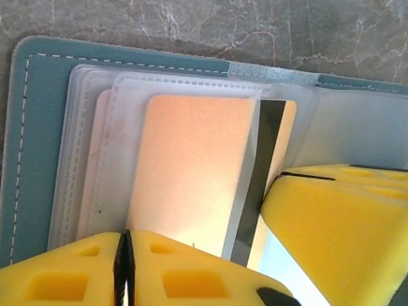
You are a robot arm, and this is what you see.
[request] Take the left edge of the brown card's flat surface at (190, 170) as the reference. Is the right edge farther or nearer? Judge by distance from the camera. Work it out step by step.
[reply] Normal (right, down, forward): x=0.62, y=0.33, z=-0.71
Result: farther
